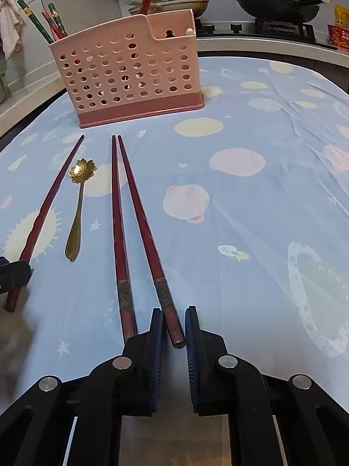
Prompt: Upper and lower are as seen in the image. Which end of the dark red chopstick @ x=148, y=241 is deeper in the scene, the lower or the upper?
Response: The upper end

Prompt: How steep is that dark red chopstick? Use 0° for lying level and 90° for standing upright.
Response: 0°

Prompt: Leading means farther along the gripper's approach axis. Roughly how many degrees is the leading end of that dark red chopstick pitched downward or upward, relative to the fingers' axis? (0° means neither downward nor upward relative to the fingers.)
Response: 39° upward

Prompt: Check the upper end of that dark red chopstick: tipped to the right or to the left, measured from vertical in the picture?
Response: To the left

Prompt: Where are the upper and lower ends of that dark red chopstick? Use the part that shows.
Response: x=119, y=135 and x=180, y=347

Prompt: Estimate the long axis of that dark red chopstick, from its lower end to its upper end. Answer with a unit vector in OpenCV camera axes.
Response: (-0.28, -0.72, 0.64)

